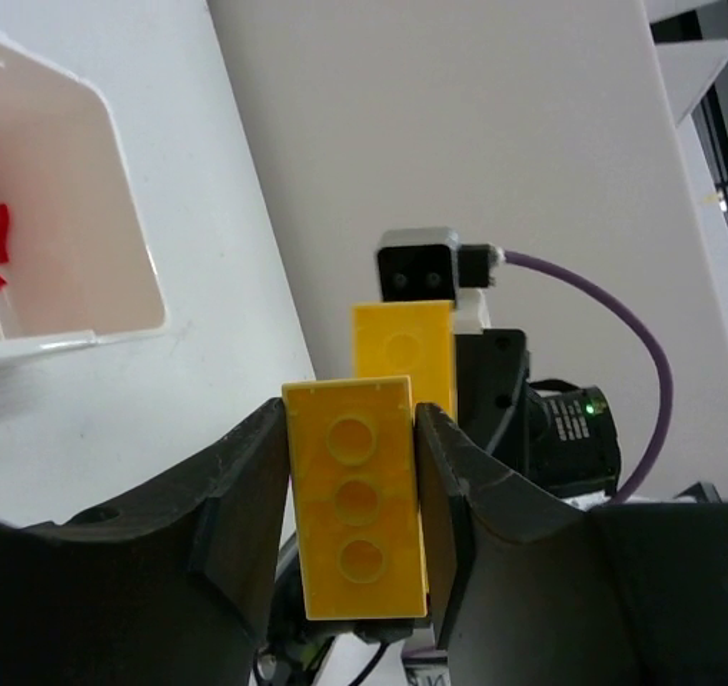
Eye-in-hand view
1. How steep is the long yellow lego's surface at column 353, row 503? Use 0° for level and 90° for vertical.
78°
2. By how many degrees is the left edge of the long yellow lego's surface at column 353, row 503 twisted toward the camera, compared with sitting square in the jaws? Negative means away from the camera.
0
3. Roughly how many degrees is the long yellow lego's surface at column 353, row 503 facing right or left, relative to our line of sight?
3° left
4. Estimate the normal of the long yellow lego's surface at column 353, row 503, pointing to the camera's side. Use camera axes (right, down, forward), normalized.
x=-0.03, y=0.03, z=-1.00
